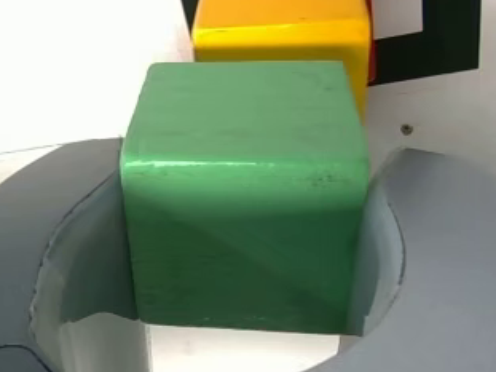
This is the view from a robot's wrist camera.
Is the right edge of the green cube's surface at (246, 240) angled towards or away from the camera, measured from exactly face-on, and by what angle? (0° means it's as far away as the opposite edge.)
1° towards the camera
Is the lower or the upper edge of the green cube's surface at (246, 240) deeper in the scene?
the lower edge
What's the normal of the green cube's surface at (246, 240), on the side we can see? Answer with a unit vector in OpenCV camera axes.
(-0.01, 0.50, -0.87)
